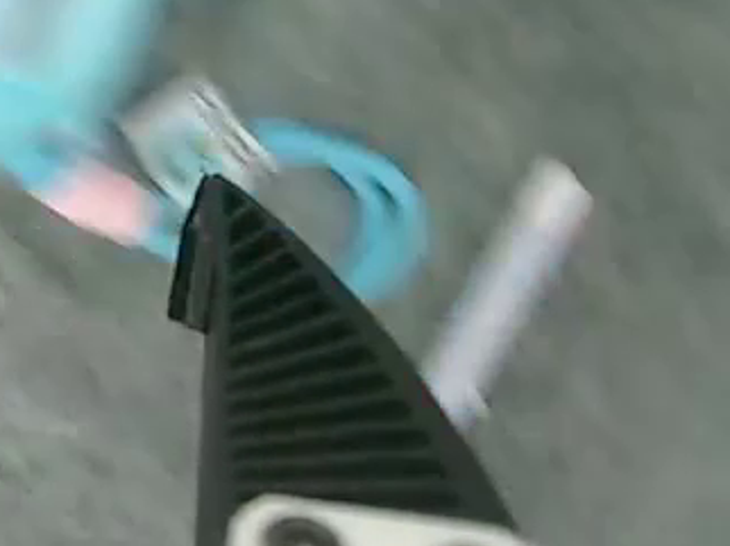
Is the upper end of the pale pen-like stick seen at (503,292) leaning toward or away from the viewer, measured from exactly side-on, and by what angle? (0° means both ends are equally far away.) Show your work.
Ends: upper (572,168); lower (433,415)
Axis, lower to upper (right, down, forward): x=0.48, y=-0.87, z=-0.11
Result: Toward the viewer by 4°.
